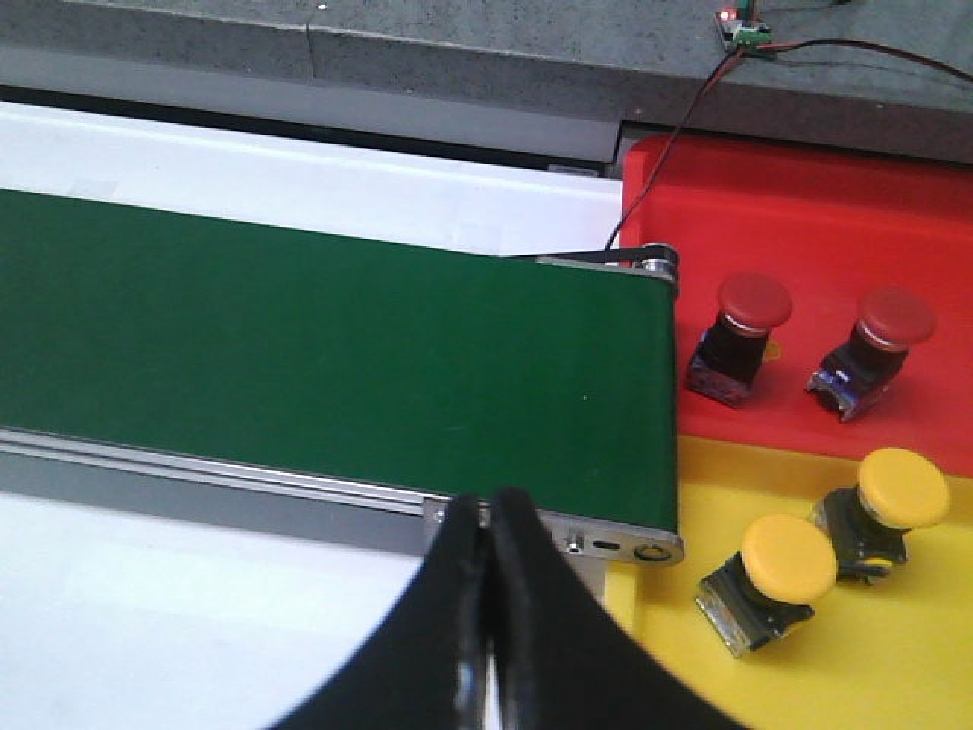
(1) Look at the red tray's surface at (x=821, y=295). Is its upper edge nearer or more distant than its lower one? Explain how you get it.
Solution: Normal (right, down, forward): [0.02, -0.61, -0.79]
Result: More distant
